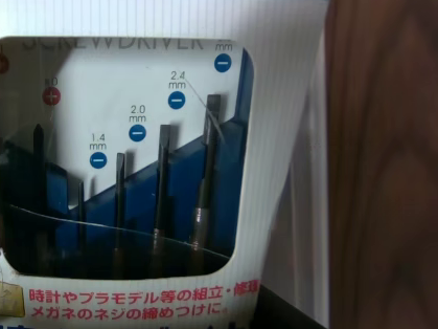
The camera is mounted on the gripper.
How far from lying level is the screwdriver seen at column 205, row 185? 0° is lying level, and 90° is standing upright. 7 degrees.
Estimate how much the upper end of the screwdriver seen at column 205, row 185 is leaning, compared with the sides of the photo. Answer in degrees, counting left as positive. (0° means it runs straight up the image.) -6
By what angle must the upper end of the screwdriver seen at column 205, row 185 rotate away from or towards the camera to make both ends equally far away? Turn it away from the camera by 5 degrees.
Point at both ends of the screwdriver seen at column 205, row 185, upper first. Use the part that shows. column 215, row 94 and column 195, row 274
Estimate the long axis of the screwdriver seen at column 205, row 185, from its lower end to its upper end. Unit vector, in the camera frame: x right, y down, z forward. (0.10, -0.99, -0.02)
